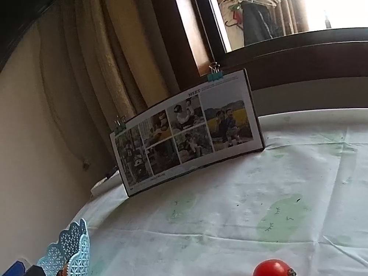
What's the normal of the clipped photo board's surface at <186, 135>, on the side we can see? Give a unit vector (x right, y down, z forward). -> [-0.43, 0.05, -0.90]
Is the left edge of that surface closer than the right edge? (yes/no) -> no
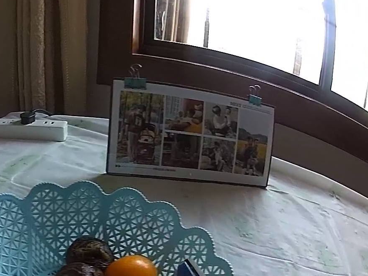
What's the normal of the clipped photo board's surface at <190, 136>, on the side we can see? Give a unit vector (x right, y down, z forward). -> [0.33, 0.04, -0.94]
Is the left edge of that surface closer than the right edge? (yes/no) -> yes
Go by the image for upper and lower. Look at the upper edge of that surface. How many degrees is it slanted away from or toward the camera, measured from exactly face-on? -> 2° toward
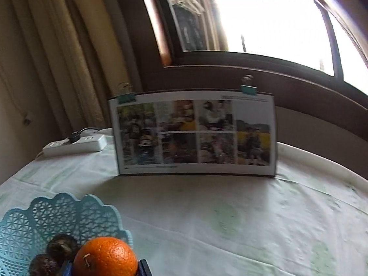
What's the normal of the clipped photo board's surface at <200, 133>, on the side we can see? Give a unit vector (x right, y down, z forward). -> [0.00, 0.06, -1.00]
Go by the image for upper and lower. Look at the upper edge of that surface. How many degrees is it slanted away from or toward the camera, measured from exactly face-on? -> 2° toward
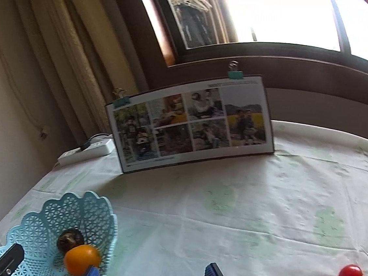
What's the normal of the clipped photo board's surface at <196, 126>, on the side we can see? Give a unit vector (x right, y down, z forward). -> [-0.10, 0.08, -0.99]
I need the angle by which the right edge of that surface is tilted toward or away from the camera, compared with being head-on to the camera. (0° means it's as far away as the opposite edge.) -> 3° toward
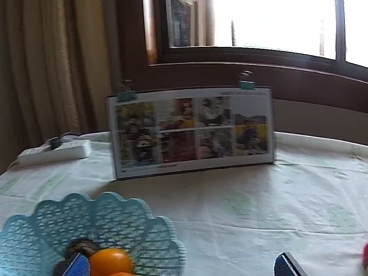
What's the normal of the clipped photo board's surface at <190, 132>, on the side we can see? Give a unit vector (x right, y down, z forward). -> [0.13, 0.02, -0.99]
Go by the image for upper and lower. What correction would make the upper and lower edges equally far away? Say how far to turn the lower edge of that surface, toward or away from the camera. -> 0°
